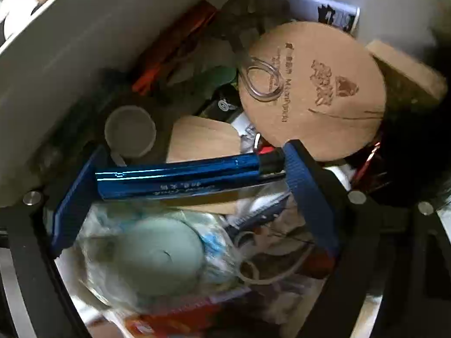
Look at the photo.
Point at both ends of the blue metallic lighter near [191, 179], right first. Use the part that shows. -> [285, 163] and [96, 186]
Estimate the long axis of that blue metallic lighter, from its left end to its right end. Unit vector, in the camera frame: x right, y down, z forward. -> [0.95, -0.14, 0.26]
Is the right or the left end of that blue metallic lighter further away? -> right
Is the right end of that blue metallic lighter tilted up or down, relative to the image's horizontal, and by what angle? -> 7 degrees up
